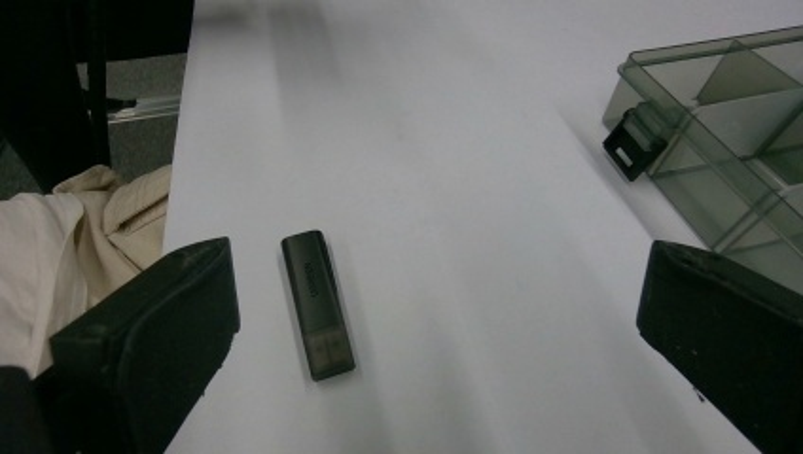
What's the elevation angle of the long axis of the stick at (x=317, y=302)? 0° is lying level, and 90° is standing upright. 3°.
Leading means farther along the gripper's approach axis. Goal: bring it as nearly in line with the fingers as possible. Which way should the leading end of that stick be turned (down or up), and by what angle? Turn it down by 38°.
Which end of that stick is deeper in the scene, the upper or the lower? Upper.
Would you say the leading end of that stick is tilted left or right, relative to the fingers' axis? Left.
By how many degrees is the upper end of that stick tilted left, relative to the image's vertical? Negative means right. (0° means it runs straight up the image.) 14
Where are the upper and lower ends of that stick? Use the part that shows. (x=300, y=233) and (x=335, y=375)
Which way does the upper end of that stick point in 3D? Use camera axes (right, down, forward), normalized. [-0.32, -0.79, 0.53]
